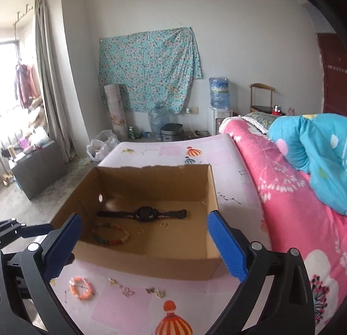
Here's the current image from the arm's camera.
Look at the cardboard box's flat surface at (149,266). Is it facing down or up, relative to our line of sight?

Down.

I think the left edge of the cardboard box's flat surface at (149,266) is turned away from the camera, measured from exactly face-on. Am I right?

Yes.

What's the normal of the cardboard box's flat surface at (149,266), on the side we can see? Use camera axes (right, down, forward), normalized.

x=-0.07, y=0.58, z=-0.81

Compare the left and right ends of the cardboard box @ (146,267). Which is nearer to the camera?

The right end.

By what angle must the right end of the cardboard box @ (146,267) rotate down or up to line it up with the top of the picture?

Turn it 9° up.

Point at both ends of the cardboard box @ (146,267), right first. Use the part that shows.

(221,271) and (74,248)

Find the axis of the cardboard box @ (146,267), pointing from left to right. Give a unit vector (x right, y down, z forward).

x=1.00, y=0.02, z=-0.07

